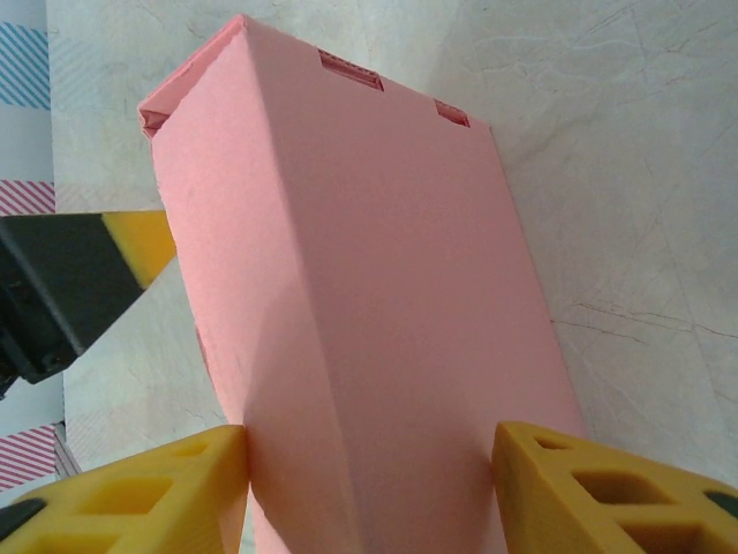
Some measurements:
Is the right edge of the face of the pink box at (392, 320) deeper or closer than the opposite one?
Deeper
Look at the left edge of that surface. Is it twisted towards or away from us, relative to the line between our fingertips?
Towards
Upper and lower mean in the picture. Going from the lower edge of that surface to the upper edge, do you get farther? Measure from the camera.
Yep
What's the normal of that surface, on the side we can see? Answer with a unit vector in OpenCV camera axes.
x=0.71, y=-0.27, z=-0.65
